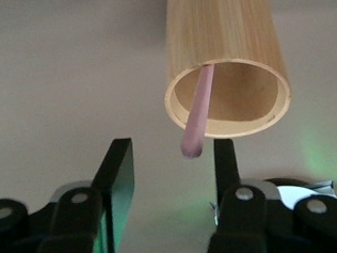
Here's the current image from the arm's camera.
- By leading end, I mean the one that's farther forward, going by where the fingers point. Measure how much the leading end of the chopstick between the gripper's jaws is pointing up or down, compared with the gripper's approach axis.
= 17° up
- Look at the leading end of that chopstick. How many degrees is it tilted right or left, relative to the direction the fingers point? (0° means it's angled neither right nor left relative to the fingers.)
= 8° right
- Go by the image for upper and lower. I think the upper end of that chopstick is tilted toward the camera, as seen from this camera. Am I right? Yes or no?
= no
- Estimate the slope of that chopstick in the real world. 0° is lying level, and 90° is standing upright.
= 70°
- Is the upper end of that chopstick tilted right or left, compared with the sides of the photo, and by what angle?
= 11° right
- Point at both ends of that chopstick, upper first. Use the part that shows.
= (208, 63) and (189, 158)
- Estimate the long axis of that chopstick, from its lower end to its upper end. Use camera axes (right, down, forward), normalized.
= (0.18, -0.63, 0.75)
